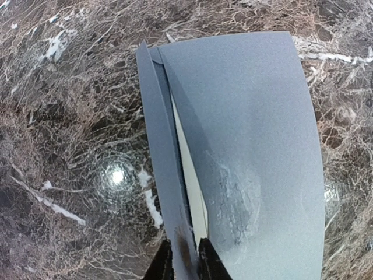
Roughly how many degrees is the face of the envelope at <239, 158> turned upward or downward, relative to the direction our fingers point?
27° upward

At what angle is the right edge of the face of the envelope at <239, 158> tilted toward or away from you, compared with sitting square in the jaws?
2° toward me

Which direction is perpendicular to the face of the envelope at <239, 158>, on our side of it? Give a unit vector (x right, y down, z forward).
[-0.03, -0.06, -1.00]

